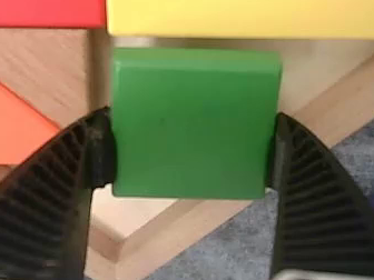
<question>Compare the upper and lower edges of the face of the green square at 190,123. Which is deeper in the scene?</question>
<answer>Lower</answer>
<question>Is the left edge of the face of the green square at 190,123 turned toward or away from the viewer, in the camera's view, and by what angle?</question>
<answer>3 deg toward</answer>
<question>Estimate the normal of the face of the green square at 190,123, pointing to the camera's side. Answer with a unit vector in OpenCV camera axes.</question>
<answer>x=0.04, y=0.50, z=-0.86</answer>
